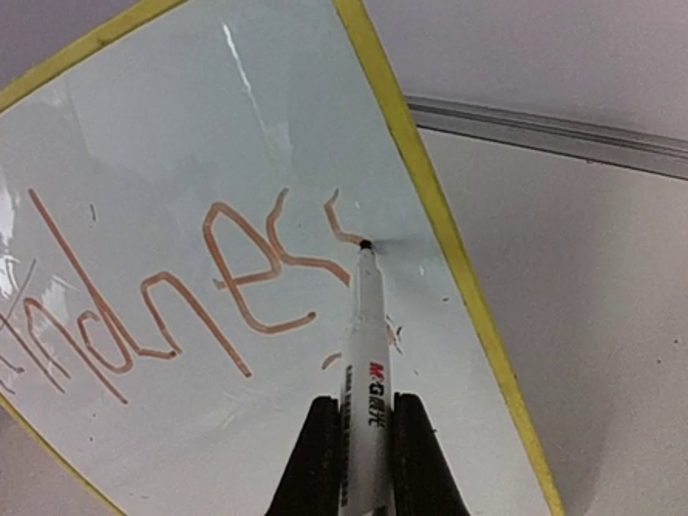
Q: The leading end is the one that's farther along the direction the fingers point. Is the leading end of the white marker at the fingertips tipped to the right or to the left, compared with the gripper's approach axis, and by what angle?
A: 0°
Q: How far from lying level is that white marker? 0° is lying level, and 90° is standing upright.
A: 17°
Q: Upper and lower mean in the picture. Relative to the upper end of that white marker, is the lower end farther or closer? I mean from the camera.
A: closer
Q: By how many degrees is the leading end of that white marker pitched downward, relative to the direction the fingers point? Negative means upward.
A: 6
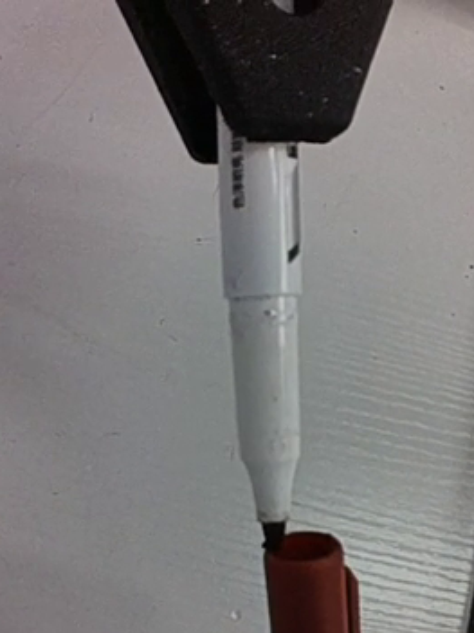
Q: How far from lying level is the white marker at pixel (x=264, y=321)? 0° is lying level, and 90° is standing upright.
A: 28°
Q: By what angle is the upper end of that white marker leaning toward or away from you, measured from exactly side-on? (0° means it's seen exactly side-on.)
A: 5° toward me
